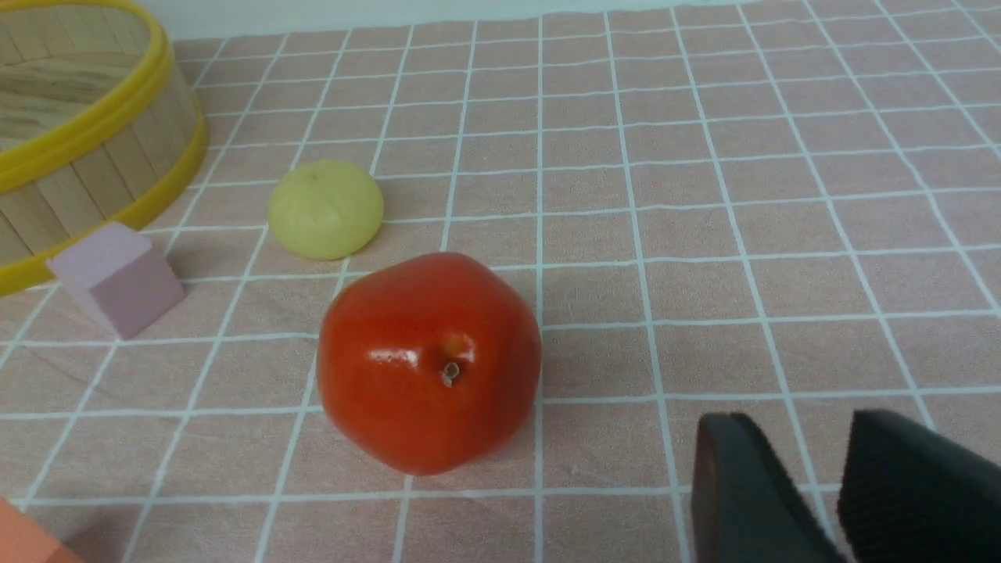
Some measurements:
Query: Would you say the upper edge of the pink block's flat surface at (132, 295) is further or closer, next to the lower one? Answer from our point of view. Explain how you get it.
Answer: Normal (right, down, forward): [0.80, 0.39, -0.45]
Result: Closer.
